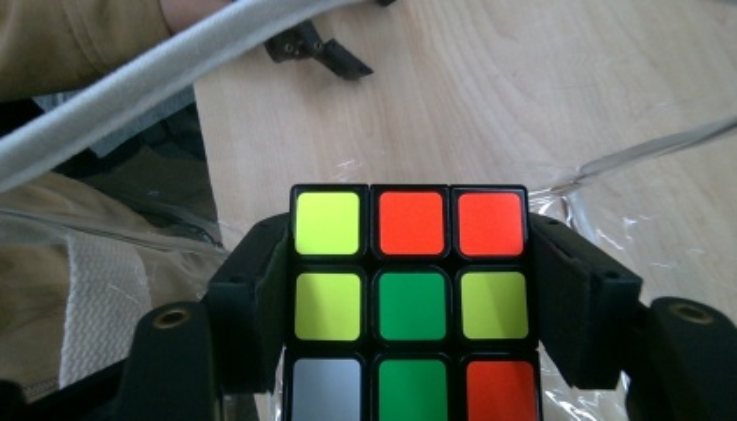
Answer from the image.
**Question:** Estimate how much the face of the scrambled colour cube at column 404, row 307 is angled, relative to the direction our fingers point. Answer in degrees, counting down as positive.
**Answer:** -30

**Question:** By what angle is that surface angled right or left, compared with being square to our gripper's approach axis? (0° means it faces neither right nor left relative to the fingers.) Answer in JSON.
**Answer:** {"direction": "none", "degrees": 0}

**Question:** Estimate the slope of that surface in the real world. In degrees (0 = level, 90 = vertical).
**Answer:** 5 degrees

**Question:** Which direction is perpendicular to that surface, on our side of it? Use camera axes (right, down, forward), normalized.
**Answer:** (0.00, -0.21, -0.98)

